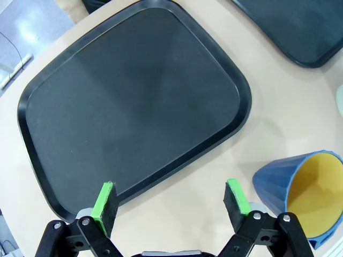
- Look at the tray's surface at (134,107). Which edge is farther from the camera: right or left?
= the left edge
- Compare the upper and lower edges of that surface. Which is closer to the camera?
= the lower edge
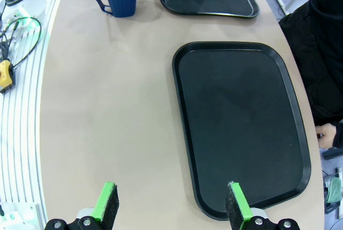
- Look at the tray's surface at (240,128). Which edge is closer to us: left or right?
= the left edge
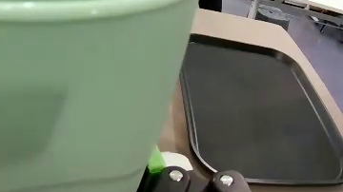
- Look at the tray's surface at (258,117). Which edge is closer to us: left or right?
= the left edge
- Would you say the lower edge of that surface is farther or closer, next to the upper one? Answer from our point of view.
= closer
